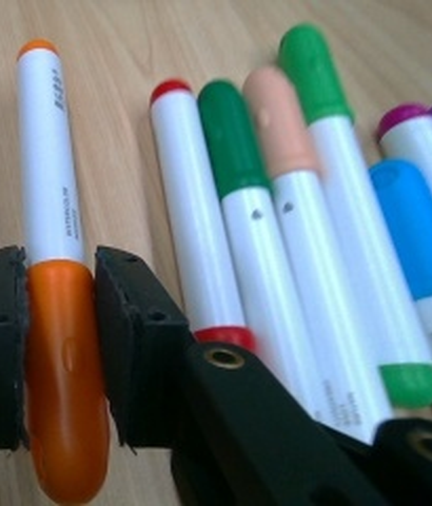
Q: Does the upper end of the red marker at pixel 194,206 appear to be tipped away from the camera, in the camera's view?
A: Yes.
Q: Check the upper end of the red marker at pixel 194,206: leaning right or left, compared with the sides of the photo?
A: Left.
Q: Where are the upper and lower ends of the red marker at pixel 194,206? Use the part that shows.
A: 168,80 and 219,330
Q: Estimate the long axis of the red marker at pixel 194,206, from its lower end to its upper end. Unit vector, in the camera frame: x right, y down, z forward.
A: [-0.18, -0.91, 0.38]
